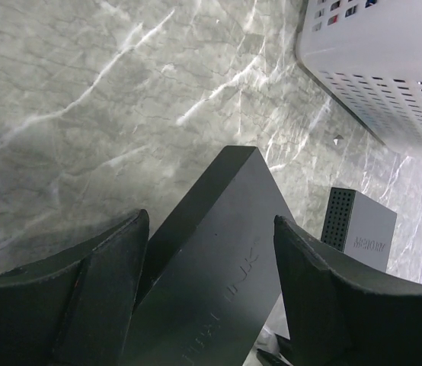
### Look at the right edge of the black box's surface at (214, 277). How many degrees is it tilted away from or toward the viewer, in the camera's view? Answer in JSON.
{"direction": "away", "degrees": 43}

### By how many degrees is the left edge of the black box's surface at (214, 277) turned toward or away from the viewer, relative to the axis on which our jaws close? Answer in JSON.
{"direction": "toward", "degrees": 43}

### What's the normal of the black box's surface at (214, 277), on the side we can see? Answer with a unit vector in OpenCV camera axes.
x=0.64, y=0.06, z=-0.76

